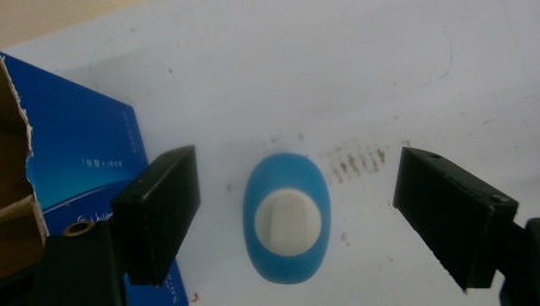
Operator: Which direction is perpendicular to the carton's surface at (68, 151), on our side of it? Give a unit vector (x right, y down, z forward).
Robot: [0.96, -0.28, 0.00]
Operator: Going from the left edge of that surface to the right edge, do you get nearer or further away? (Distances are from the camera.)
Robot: Further away.
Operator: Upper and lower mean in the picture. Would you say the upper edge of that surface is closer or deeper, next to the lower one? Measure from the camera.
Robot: Deeper.
